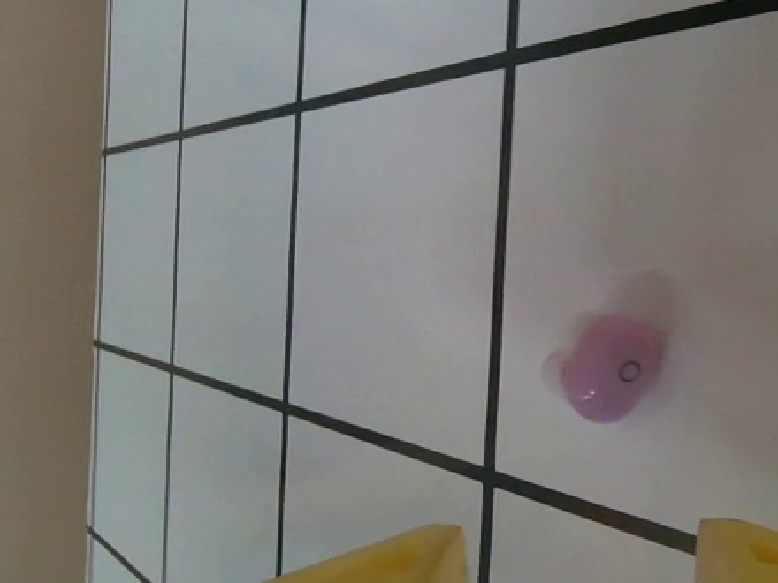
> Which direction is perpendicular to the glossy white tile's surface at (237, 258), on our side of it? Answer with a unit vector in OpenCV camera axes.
[-0.82, -0.02, -0.58]
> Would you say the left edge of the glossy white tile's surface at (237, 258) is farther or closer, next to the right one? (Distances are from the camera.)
Farther.
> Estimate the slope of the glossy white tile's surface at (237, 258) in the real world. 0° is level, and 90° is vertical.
0 degrees.
